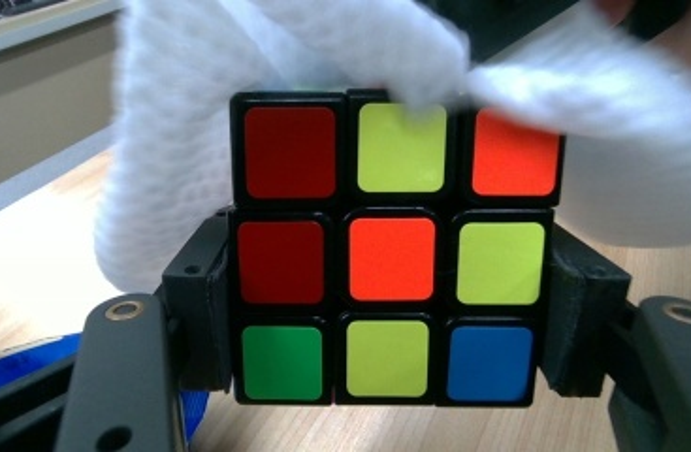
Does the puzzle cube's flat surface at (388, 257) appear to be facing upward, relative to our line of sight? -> No.
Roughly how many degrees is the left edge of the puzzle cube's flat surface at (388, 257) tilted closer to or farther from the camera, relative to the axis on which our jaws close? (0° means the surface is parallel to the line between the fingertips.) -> Farther from the camera by 2°.
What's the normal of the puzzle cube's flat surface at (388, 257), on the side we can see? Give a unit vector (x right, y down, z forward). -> x=0.00, y=0.17, z=-0.98
